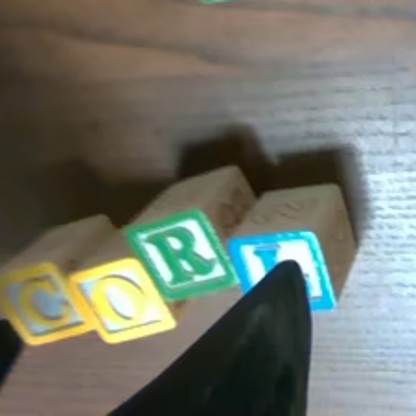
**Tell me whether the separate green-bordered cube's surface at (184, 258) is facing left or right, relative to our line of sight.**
left

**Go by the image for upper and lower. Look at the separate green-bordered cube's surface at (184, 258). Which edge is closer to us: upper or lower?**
upper

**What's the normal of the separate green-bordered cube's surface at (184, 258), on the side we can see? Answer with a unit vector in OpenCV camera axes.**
(-0.41, 0.47, -0.78)

